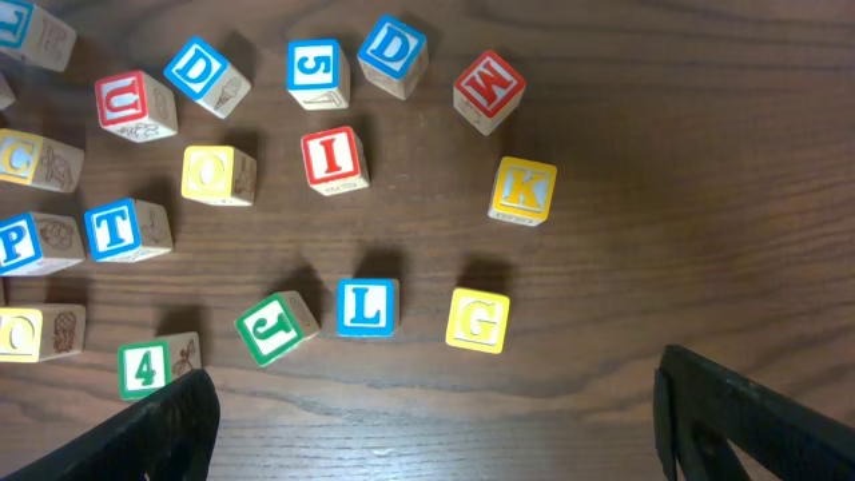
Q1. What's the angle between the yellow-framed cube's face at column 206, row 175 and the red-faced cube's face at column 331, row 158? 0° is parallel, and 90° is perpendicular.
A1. 1 deg

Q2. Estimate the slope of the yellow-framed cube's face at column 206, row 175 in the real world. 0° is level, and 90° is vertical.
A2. 1 deg

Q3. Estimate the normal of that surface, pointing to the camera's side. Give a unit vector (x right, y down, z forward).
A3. (-0.05, -0.07, -1.00)

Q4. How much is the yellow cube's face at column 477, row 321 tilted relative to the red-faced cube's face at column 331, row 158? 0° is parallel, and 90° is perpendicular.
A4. 2 deg

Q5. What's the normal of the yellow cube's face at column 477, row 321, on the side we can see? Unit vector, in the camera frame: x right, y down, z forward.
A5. (-0.08, -0.09, -0.99)

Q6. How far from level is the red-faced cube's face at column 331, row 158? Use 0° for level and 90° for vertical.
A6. 1 deg

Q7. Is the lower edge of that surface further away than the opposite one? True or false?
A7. false

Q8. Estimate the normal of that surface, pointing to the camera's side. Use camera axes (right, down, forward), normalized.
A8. (-0.05, -0.08, -1.00)

